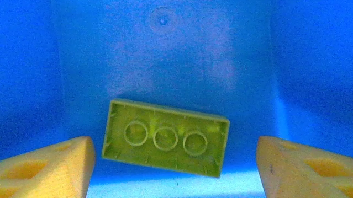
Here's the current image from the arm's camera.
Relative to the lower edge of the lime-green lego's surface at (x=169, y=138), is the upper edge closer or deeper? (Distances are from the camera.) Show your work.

Normal (right, down, forward): [0.01, 0.13, -0.99]
Result: closer

